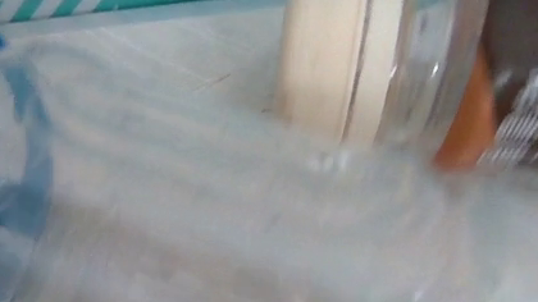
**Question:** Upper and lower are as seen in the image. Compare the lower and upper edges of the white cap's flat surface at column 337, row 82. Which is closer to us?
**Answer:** The lower edge

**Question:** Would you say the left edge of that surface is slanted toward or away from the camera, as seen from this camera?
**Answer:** Toward the camera

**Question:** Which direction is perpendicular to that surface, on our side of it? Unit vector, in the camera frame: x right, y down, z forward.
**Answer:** (0.09, -0.44, -0.90)

